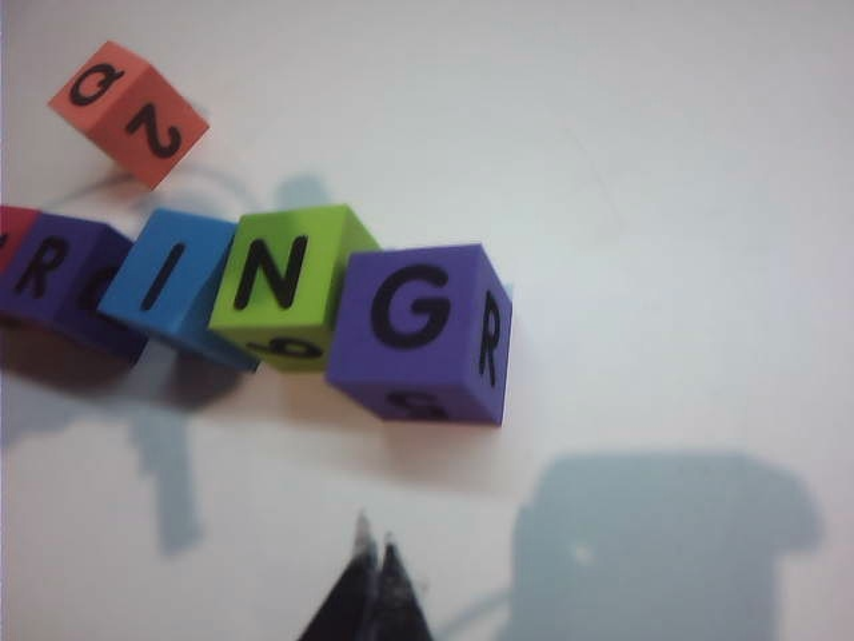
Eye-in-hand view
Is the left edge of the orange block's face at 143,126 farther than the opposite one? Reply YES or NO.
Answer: NO
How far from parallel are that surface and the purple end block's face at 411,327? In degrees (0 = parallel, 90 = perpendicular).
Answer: 90 degrees
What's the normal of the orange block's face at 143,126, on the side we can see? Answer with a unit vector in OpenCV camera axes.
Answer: (0.72, 0.46, -0.52)
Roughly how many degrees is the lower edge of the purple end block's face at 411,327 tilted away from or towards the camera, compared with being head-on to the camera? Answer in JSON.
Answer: {"direction": "towards", "degrees": 26}
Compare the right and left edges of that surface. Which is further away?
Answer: The left edge
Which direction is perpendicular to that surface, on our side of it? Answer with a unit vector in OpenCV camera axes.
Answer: (-0.34, -0.42, -0.84)
